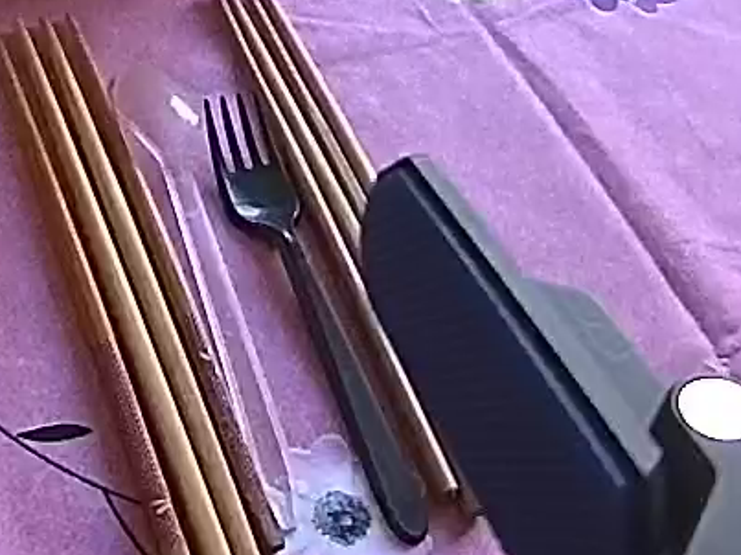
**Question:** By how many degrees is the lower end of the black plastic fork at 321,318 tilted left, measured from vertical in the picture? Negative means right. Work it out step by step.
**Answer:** Ends: lower 421,539; upper 213,96
Result: -25

